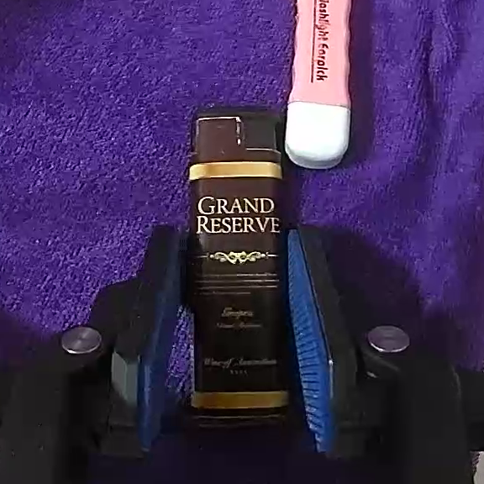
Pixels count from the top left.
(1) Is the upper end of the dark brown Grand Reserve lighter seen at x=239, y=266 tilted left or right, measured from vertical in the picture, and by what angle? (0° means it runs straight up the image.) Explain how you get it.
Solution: Ends: upper x=239, y=108; lower x=239, y=422
Result: 0°.
